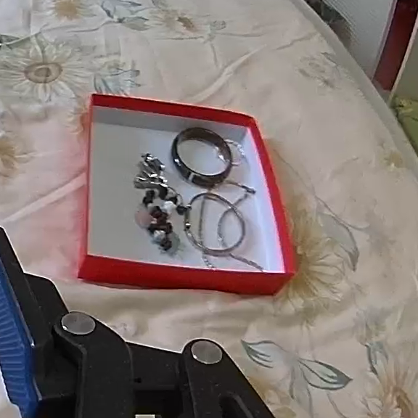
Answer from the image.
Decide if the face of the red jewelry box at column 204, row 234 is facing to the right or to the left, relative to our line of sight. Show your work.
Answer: Normal (right, down, forward): [0.36, -0.60, -0.72]
Result: to the right
